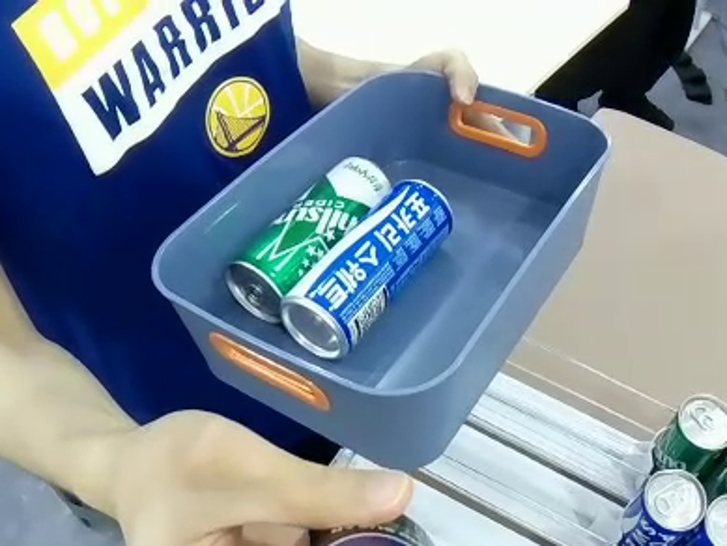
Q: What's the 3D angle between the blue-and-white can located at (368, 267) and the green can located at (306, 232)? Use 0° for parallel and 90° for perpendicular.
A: 1 deg
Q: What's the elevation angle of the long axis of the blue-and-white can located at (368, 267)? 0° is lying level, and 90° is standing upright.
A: 2 deg
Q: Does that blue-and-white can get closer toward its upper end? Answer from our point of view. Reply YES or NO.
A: NO
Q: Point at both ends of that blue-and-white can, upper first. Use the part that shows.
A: (439, 192) and (299, 343)
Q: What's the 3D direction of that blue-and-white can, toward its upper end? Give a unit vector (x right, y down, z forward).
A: [0.57, -0.63, 0.52]
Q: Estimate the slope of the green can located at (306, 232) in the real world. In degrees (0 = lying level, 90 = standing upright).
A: 3 deg
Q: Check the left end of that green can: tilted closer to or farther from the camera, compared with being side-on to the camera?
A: Closer to the camera
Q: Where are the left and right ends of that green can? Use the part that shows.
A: (237, 300) and (377, 166)
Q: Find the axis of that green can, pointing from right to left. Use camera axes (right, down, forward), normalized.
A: [-0.58, 0.62, -0.52]
